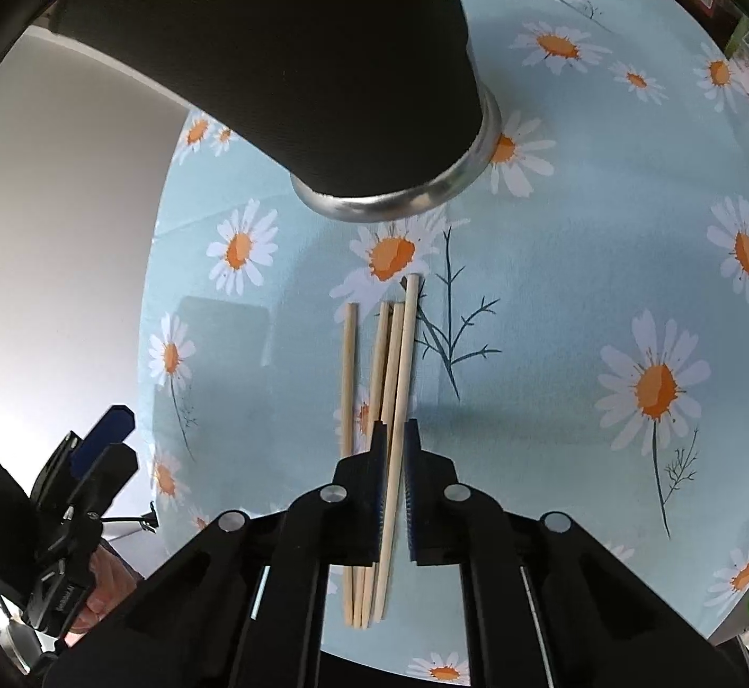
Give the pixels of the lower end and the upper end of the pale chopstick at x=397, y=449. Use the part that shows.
x=377, y=621 and x=413, y=274
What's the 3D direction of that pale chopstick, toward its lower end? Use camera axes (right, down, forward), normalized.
x=-0.09, y=1.00, z=0.01
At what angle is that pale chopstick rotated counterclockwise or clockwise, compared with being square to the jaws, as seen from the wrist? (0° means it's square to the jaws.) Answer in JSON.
{"direction": "clockwise", "degrees": 5}
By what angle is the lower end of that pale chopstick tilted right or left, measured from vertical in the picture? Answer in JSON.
{"direction": "left", "degrees": 6}
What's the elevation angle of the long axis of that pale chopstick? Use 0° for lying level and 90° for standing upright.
0 degrees
